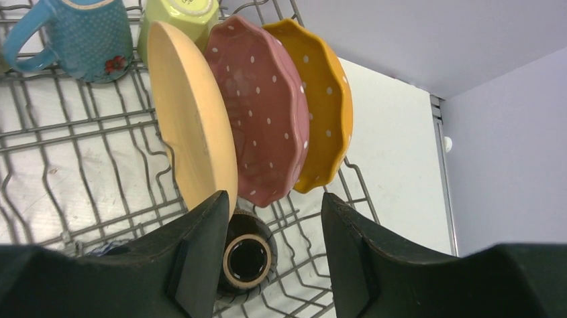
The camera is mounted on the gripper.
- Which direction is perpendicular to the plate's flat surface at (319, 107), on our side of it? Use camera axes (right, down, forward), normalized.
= x=-0.76, y=0.24, z=-0.61
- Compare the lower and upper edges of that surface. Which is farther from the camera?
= The lower edge
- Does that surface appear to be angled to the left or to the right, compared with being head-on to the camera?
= To the left
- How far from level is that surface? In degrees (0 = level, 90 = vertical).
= 84°
